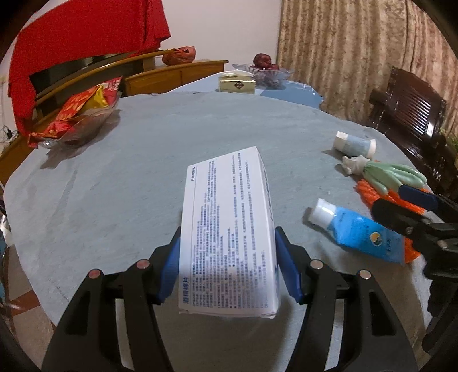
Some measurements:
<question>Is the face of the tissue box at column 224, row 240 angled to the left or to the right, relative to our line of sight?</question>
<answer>To the left</answer>
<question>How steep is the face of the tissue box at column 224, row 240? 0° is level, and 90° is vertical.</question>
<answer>26 degrees</answer>
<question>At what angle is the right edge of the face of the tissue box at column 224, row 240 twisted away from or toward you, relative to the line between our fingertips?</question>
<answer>22 degrees toward me</answer>
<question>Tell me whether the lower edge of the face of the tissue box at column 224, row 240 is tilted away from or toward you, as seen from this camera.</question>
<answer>Toward me</answer>
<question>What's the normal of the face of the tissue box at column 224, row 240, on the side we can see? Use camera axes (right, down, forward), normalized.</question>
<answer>x=-0.37, y=-0.49, z=-0.79</answer>
